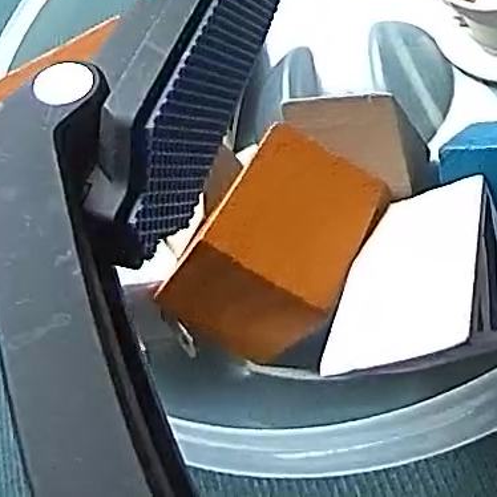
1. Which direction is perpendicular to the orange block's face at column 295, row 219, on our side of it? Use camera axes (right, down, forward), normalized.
[0.37, -0.34, -0.86]
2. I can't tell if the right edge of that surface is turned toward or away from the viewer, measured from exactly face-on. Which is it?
Away.
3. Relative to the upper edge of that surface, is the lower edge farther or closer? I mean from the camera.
Closer.
